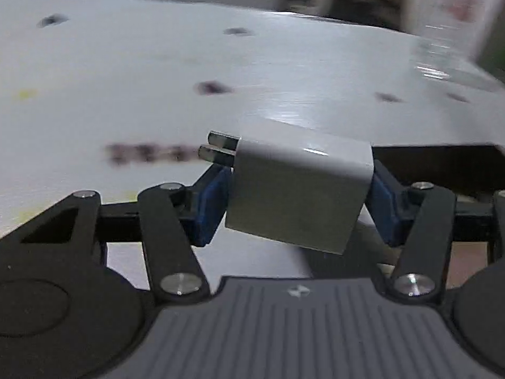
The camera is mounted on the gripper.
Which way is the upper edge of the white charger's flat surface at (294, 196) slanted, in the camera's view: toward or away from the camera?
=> Toward
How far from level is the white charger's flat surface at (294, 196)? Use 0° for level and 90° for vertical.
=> 81°
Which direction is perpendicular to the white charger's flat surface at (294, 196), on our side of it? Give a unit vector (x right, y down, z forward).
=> [-0.20, 0.52, -0.83]
